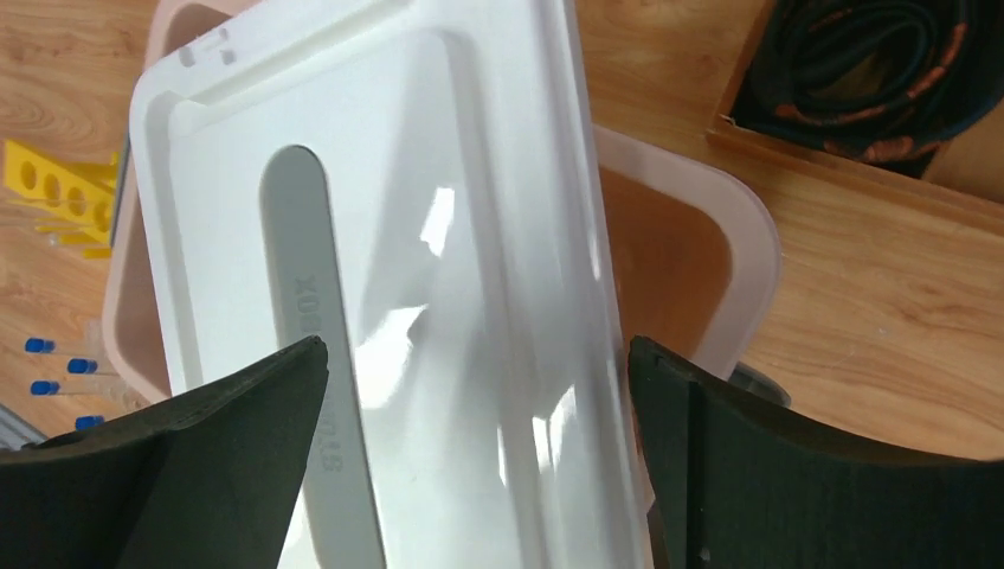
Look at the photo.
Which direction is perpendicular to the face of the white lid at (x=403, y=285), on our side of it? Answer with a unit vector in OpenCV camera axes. x=-0.48, y=0.11, z=-0.87
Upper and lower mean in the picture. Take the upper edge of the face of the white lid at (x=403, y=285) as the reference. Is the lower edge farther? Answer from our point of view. yes
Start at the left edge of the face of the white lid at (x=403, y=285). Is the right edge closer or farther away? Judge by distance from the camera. closer
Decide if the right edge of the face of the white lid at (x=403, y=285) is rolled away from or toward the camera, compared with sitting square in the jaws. toward
